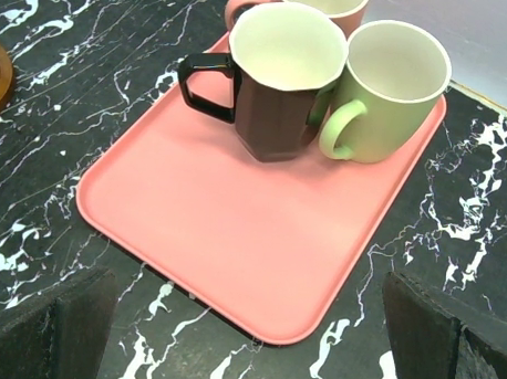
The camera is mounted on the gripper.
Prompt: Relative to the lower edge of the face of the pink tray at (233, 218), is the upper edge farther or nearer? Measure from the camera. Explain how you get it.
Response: Normal (right, down, forward): x=0.08, y=-0.48, z=-0.87
Result: farther

